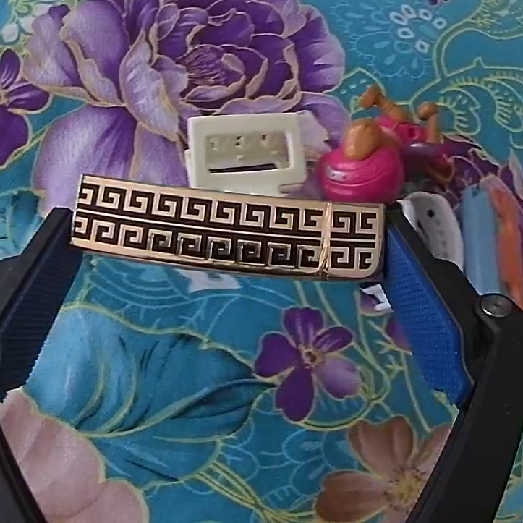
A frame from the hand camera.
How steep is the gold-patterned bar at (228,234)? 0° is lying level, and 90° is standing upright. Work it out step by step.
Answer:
Ends: right (383,248); left (75,208)
Axis, left to right (right, down, forward): x=0.99, y=0.12, z=0.07
Up: x=0.16, y=-0.28, z=-0.95
Result: 3 degrees
